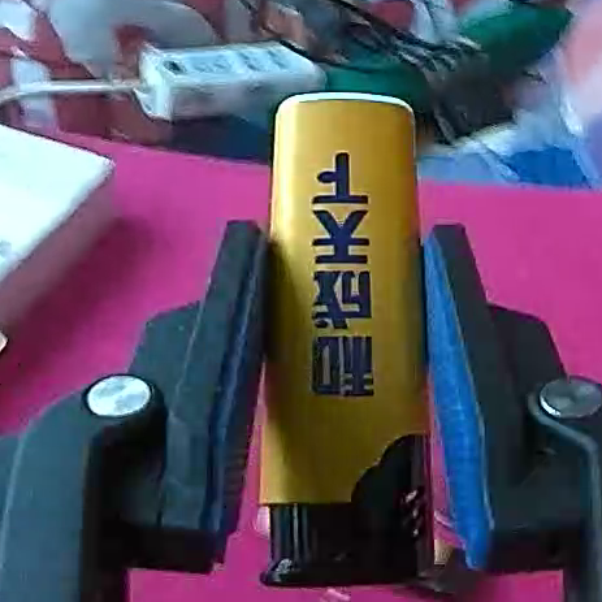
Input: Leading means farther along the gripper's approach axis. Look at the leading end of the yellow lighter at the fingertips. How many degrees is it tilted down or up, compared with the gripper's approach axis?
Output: 39° up.
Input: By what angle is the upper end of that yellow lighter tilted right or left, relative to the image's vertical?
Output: 1° right.
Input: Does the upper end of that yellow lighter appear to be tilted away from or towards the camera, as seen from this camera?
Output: Away from the camera.
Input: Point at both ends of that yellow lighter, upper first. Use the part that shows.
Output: 346,94 and 342,586
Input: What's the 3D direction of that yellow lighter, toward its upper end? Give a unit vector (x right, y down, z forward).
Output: [0.03, -0.96, 0.29]
